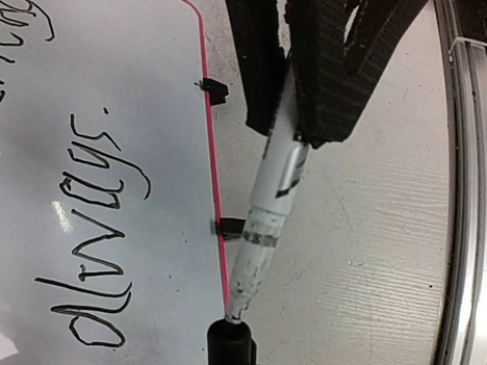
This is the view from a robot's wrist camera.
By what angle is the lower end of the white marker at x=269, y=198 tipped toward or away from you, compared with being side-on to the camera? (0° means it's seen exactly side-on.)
7 degrees away from me.

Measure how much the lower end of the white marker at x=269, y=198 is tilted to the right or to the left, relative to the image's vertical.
14 degrees to the left.

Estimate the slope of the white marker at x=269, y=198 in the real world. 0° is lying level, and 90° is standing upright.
24 degrees.

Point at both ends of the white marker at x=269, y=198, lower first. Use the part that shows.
x=236, y=323 and x=300, y=72

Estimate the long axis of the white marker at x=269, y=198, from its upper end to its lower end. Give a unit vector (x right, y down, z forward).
x=-0.24, y=0.97, z=0.09

